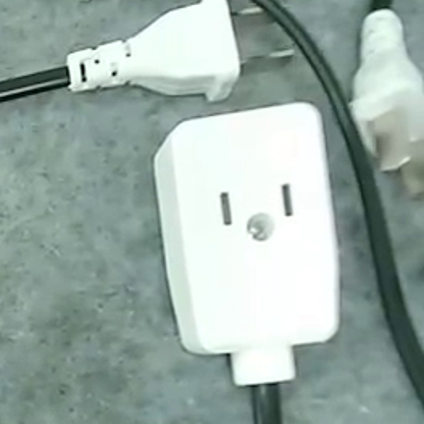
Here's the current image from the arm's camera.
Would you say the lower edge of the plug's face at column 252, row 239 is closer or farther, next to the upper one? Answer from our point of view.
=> closer
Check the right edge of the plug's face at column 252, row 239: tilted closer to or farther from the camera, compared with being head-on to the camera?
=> farther
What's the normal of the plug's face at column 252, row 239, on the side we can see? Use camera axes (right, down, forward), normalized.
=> (0.21, -0.19, -0.96)
